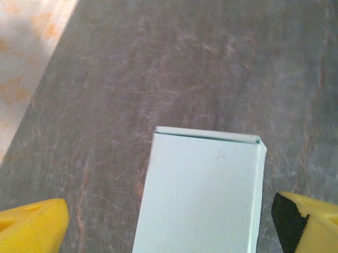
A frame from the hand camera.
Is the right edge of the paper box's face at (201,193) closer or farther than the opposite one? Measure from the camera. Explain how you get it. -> Normal (right, down, forward): [-0.46, -0.22, -0.86]
Result: closer
